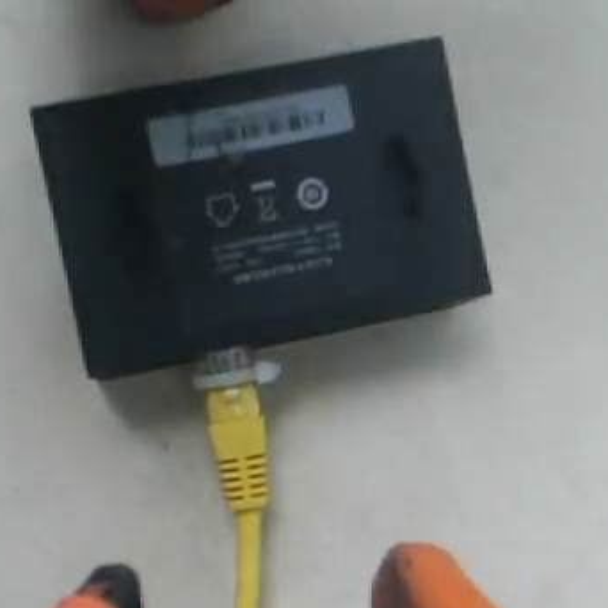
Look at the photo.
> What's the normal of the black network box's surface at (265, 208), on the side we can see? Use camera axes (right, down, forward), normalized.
x=0.11, y=-0.11, z=-0.99
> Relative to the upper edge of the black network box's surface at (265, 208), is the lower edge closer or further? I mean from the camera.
Closer.
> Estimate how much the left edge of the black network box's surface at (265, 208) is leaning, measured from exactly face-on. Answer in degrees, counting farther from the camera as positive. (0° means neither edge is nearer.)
-4
